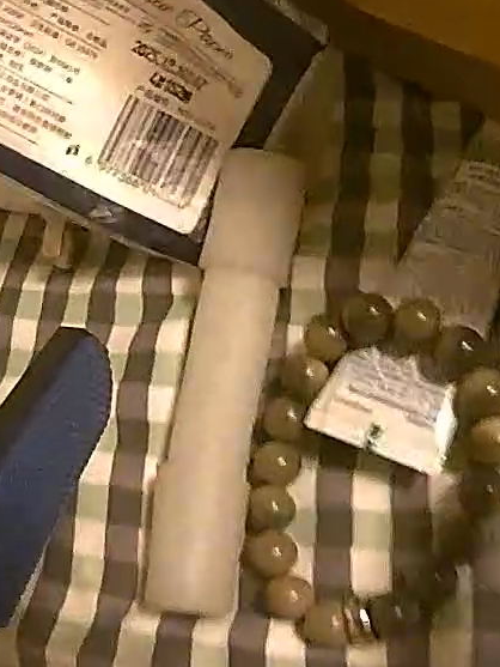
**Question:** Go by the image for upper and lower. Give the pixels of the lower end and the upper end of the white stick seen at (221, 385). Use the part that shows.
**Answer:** (181, 616) and (268, 153)

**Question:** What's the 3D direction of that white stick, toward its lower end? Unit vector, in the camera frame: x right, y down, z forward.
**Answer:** x=-0.18, y=0.95, z=-0.24

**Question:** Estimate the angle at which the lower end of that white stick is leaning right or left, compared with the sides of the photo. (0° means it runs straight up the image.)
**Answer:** left by 11°

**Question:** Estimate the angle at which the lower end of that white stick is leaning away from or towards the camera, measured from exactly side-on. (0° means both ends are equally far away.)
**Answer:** towards the camera by 11°

